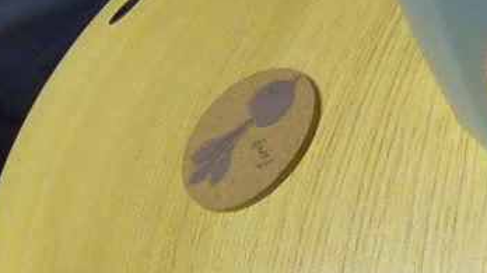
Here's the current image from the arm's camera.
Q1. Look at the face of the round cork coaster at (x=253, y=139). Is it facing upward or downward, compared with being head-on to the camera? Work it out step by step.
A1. Normal (right, down, forward): x=-0.61, y=-0.47, z=-0.64
Result: Up.

